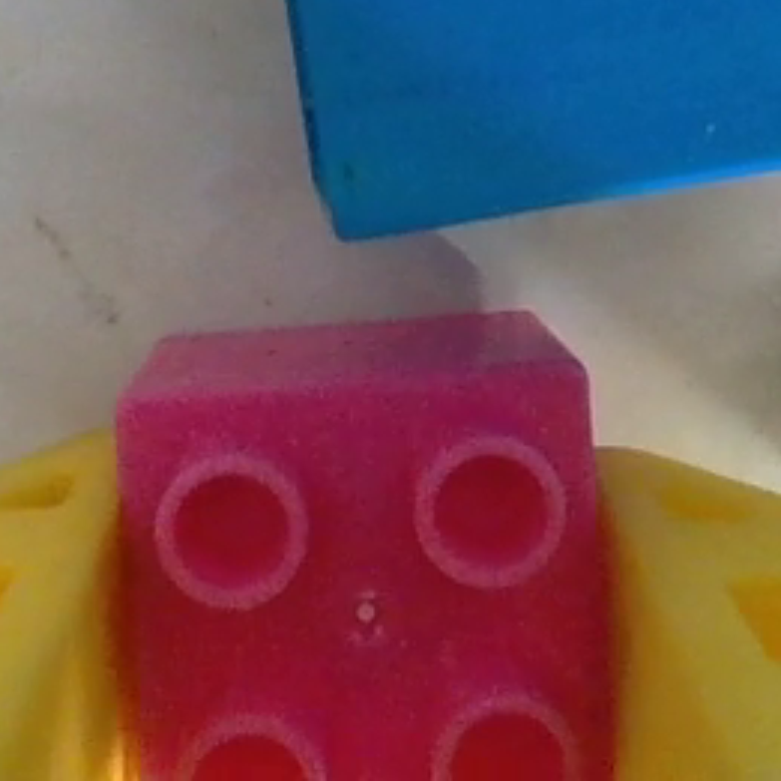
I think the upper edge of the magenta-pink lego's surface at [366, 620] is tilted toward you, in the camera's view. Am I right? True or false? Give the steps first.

Normal (right, down, forward): (0.03, 0.20, -0.98)
Result: True

